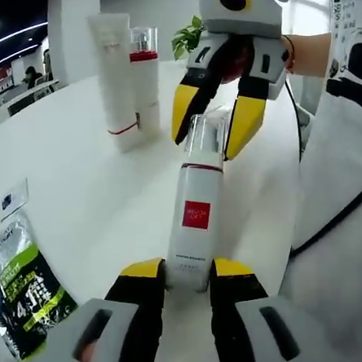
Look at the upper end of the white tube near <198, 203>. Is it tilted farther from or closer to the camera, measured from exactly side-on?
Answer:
Farther
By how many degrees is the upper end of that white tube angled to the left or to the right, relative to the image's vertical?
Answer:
Right by 8°
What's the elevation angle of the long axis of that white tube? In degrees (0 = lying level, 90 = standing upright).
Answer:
29°
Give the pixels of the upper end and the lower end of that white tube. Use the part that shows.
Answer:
<208, 116> and <185, 289>
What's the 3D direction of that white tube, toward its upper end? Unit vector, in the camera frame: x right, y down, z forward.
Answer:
x=0.15, y=-0.95, z=0.29
